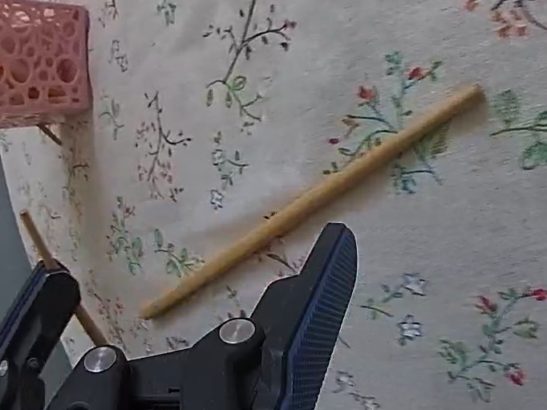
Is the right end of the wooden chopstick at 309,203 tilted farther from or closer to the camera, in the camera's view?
Closer to the camera
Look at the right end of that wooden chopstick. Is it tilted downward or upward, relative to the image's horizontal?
Upward
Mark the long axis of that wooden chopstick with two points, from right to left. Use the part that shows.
480,86 and 142,318
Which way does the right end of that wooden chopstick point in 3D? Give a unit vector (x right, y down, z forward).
(0.59, -0.43, -0.68)
